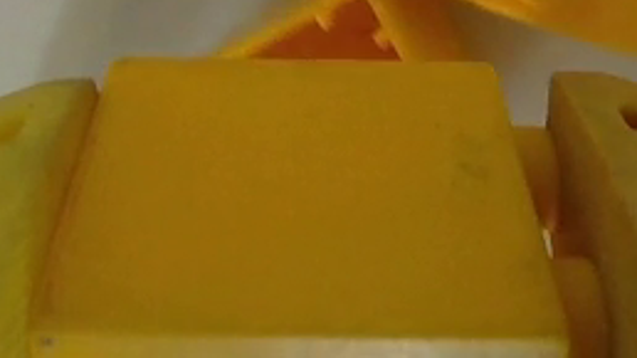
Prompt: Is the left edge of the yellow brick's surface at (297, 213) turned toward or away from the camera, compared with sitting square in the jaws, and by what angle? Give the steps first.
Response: Normal (right, down, forward): [-0.02, -0.64, -0.77]
Line between the fingertips: [1.00, -0.01, 0.00]
Result: Away by 1 degree.

